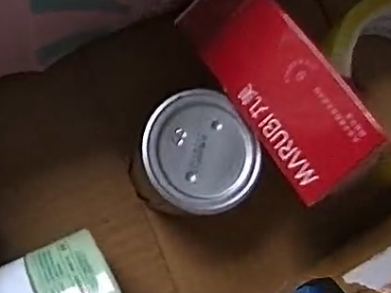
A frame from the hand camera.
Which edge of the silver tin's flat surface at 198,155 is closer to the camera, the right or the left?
left
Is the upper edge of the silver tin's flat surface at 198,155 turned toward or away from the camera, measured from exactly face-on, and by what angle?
10 degrees away
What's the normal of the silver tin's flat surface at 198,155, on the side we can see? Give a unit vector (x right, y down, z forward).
[0.23, -0.18, -0.96]
